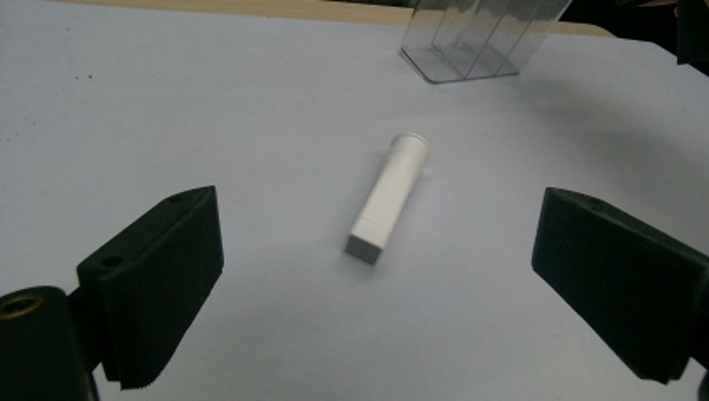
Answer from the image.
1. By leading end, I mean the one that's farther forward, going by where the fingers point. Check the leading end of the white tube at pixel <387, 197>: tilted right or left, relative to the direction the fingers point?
right
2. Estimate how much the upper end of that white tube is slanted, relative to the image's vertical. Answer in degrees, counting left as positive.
-26
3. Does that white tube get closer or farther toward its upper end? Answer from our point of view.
farther
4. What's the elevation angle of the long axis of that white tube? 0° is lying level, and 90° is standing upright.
3 deg
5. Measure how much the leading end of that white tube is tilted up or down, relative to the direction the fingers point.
up by 31 deg
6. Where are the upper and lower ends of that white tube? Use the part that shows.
<418, 135> and <358, 258>
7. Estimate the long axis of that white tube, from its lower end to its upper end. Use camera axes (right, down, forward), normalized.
(0.39, -0.69, 0.62)
